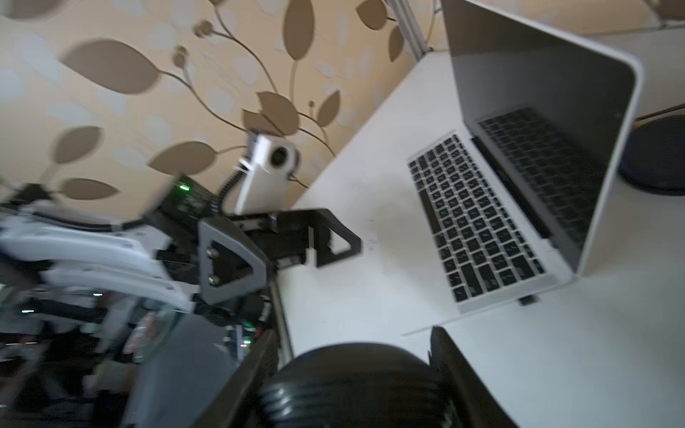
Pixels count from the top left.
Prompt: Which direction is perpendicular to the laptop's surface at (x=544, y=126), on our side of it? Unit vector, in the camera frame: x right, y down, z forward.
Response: x=-0.85, y=0.40, z=0.34

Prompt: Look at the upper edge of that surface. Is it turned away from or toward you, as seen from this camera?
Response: toward

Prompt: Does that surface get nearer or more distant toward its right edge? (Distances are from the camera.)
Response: nearer

